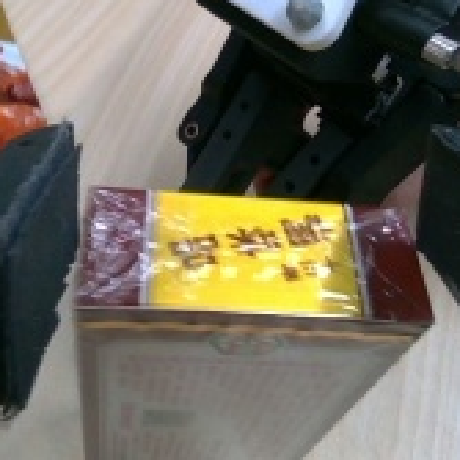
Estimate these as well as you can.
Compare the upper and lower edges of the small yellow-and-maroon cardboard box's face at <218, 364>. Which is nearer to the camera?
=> Upper.
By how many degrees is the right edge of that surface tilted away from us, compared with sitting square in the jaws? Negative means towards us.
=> 2
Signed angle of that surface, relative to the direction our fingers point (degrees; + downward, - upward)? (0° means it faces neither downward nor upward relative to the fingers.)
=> 19
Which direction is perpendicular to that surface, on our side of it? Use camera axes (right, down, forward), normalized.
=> x=0.07, y=0.72, z=-0.69
